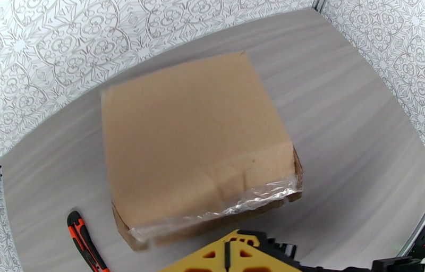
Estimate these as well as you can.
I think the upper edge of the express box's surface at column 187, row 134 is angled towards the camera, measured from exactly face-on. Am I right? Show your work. Normal (right, down, forward): (-0.02, -0.41, -0.91)
Result: No.
